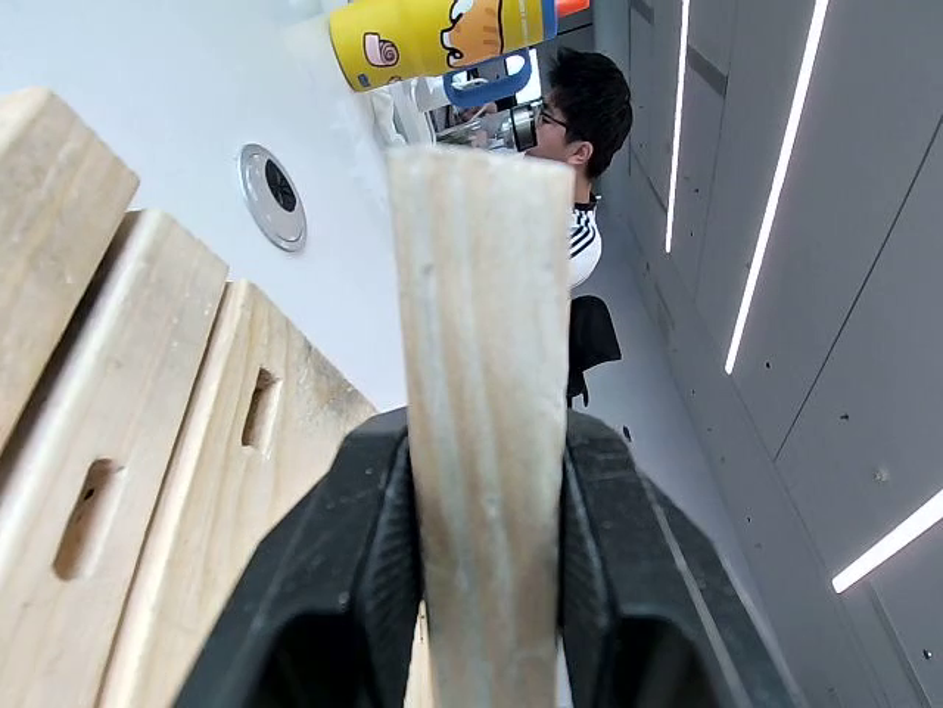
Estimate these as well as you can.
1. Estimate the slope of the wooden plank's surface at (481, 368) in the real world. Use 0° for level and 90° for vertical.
82 degrees.
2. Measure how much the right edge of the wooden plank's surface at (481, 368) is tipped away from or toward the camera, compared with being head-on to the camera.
2 degrees toward the camera.
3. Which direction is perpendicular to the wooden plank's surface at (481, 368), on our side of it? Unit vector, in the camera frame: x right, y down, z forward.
[-0.05, 0.08, -1.00]
